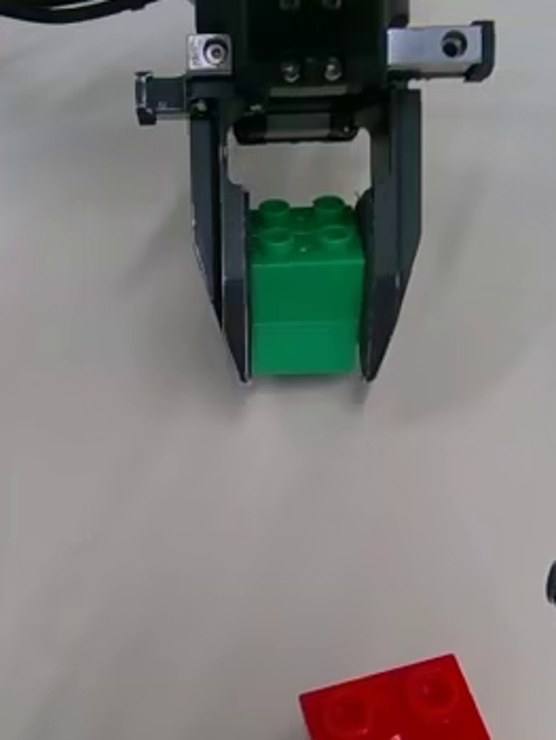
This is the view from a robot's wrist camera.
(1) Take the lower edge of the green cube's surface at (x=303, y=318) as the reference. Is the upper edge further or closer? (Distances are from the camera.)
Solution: Closer
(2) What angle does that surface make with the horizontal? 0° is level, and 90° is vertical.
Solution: 78°
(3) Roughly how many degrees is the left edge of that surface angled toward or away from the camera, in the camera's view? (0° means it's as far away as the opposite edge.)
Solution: 3° toward the camera
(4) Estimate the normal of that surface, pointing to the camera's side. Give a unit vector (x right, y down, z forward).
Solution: [0.02, 0.51, -0.86]
